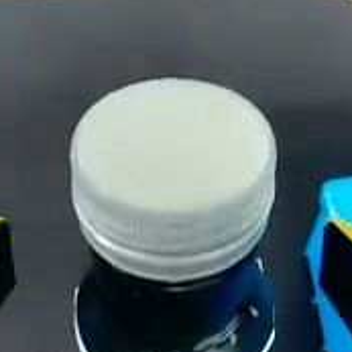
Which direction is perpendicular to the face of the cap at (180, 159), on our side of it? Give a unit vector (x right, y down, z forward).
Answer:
(0.01, -0.60, -0.80)
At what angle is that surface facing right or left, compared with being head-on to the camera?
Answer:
Right by 1 deg.
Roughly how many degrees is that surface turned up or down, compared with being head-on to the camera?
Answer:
Up by 39 deg.
